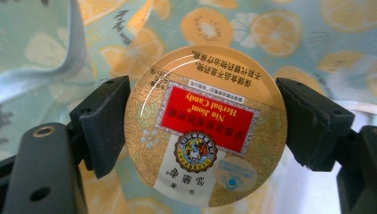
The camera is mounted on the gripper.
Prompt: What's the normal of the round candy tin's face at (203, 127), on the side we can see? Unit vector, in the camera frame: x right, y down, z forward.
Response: (-0.02, 0.01, -1.00)

